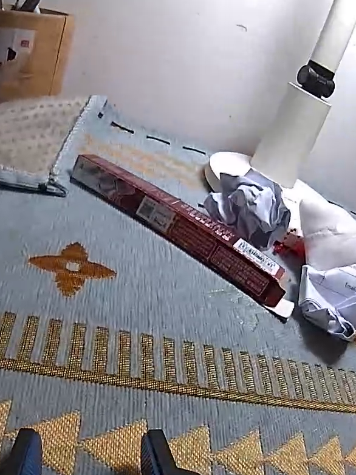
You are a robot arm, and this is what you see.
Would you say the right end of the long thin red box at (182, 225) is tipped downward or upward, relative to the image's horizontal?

Downward.

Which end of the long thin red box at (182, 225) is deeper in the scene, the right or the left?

The left end.

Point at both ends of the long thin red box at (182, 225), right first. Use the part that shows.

(283, 296) and (74, 163)

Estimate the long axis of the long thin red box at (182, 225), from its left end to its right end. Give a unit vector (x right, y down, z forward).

(0.82, 0.53, -0.23)

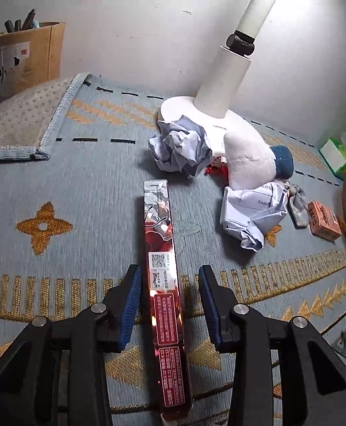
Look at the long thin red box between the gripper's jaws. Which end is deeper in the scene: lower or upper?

The upper end.

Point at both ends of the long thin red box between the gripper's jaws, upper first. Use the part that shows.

(155, 180) and (178, 419)

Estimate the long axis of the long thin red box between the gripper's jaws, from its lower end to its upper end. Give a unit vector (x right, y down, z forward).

(-0.11, -0.85, 0.52)

